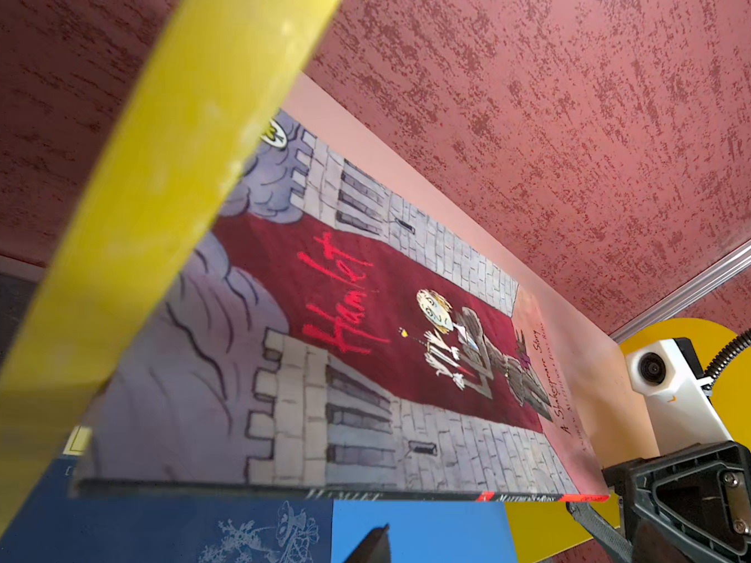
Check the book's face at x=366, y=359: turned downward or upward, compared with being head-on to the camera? Up
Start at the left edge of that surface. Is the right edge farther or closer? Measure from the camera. Farther
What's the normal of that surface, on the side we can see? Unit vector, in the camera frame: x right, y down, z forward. x=0.61, y=-0.57, z=-0.56
